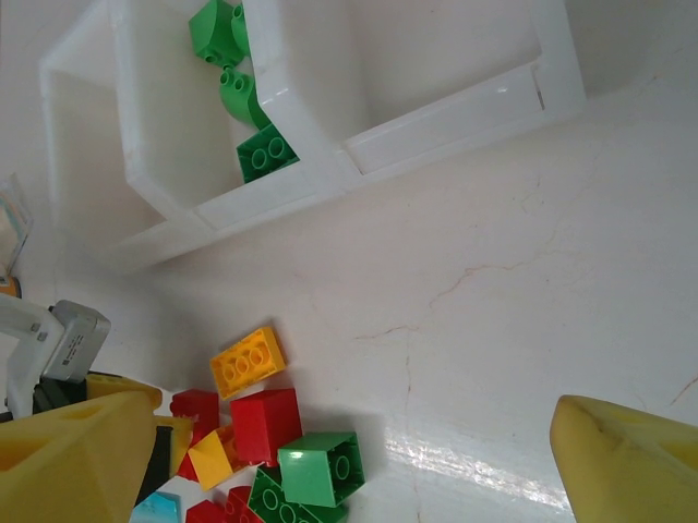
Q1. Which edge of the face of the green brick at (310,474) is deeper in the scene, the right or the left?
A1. Left

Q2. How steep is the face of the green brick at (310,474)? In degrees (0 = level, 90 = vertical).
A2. 2 degrees

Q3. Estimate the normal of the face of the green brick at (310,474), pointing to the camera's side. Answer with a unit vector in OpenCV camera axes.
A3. x=-0.53, y=-0.02, z=-0.85

